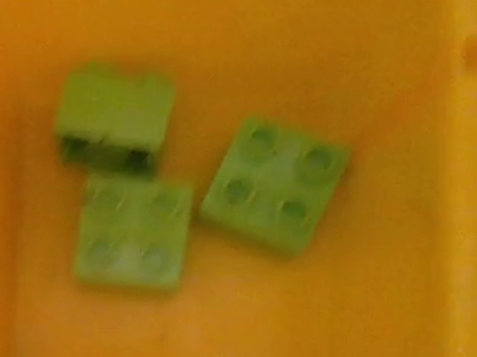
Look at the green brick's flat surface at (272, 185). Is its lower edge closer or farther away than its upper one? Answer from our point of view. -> closer
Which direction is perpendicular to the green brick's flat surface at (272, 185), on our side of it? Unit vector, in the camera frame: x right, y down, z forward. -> x=0.12, y=-0.25, z=-0.96
